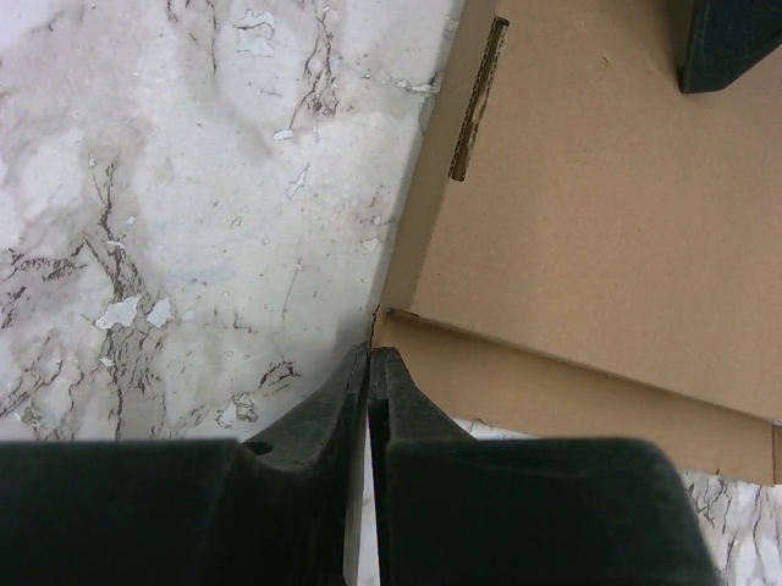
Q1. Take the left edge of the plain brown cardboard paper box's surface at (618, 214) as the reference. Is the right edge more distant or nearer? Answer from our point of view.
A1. More distant

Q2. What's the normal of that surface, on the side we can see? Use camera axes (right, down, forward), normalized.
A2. (0.24, 0.04, -0.97)

